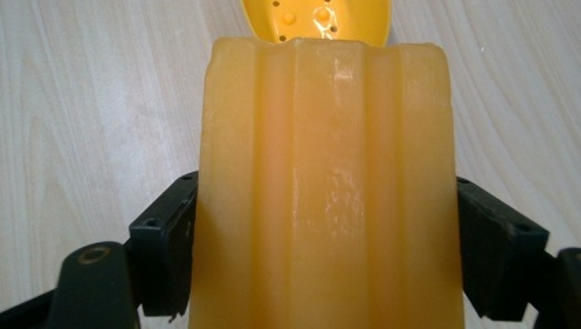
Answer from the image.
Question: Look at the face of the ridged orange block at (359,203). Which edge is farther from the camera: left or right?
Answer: the right edge

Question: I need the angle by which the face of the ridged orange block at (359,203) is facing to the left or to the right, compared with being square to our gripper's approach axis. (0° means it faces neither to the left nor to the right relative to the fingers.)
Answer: 6 degrees to the right

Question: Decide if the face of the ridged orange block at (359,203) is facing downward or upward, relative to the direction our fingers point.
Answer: upward

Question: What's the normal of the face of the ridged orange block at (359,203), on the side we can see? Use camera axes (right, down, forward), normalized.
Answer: x=0.10, y=-0.13, z=-0.99

